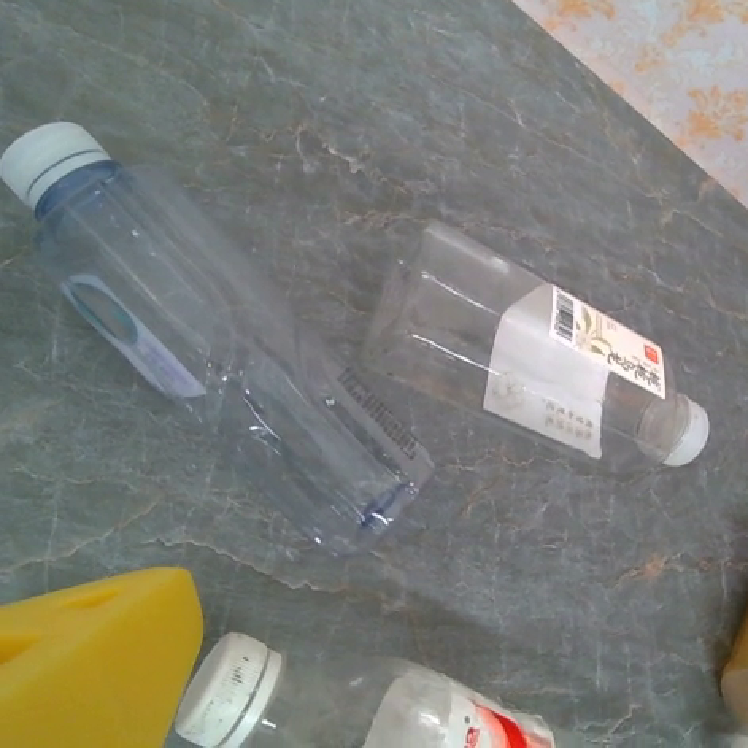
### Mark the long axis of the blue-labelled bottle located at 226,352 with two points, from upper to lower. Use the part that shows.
26,134 and 387,527

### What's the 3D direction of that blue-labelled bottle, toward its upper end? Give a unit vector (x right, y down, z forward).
[-0.65, -0.76, -0.07]

